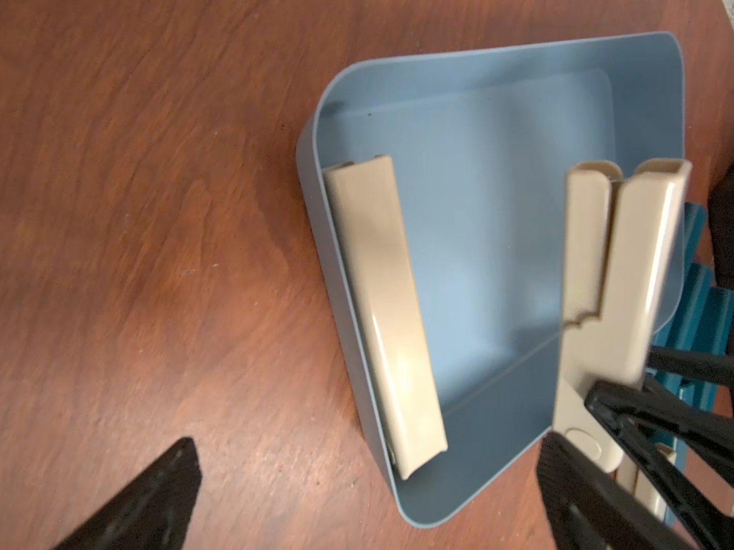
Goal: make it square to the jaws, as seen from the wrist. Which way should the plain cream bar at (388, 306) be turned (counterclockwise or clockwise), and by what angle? Turn it 12° clockwise
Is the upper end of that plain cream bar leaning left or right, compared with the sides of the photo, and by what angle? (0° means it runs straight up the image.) 12° left
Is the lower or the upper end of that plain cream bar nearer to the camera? The upper end
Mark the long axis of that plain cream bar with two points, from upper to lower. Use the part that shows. (357, 160) and (425, 474)
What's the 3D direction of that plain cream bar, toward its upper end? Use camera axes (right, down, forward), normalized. x=-0.23, y=-0.90, z=-0.37
